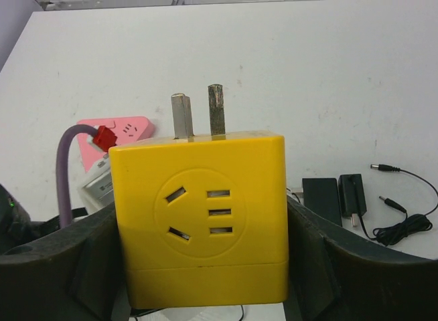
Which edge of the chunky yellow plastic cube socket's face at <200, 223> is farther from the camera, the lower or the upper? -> the lower edge
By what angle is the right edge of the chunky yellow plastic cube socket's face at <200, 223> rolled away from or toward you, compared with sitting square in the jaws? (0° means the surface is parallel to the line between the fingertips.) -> toward me by 2°
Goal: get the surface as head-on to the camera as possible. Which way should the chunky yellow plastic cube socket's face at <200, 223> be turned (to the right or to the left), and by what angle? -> turn it to the right by 4°
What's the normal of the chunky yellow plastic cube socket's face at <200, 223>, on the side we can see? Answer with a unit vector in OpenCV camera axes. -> (-0.01, 0.11, -0.99)
